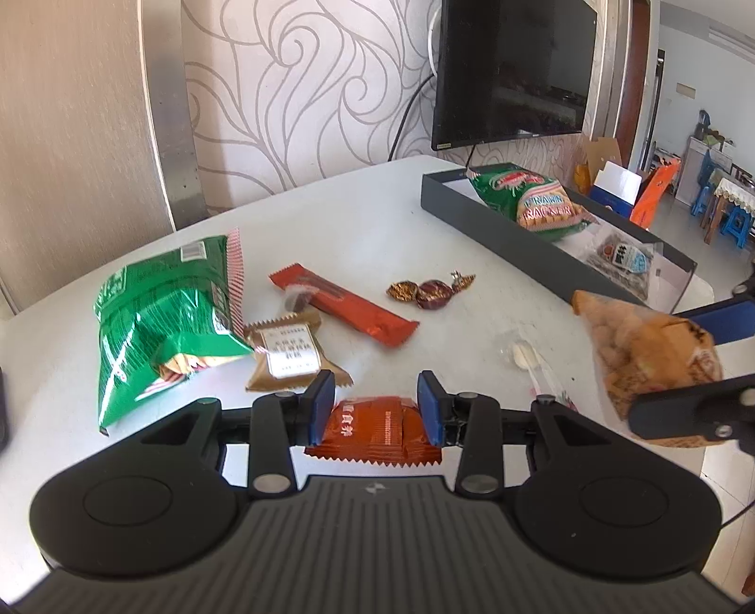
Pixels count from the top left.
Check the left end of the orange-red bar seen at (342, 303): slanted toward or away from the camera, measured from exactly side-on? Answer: away
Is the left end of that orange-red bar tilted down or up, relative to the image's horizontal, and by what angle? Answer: 30 deg up
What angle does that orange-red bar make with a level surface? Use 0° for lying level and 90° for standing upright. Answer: 2 deg
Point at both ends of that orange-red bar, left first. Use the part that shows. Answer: (275, 264) and (409, 342)
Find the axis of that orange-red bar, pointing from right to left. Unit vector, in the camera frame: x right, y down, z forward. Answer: (-0.79, -0.43, 0.44)
